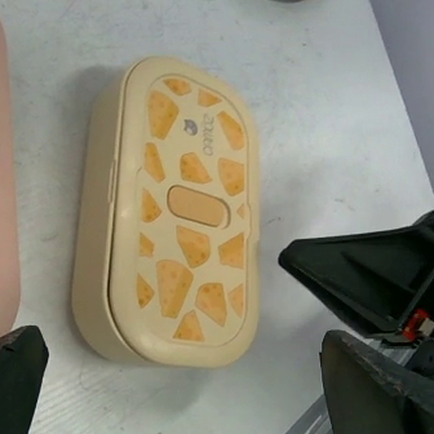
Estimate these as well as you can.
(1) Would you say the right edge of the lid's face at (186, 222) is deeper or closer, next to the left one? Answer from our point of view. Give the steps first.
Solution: Normal (right, down, forward): (0.64, -0.26, -0.72)
Result: deeper
